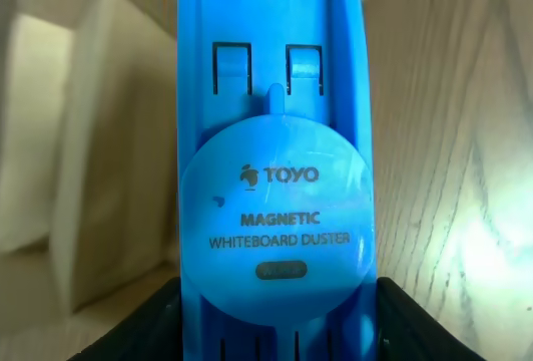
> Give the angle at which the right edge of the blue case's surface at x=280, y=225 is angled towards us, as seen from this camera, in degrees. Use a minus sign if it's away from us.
-5
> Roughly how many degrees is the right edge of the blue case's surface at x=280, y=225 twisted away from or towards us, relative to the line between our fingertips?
away from us by 5 degrees
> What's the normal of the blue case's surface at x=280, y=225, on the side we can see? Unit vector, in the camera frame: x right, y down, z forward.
(0.05, -0.03, -1.00)
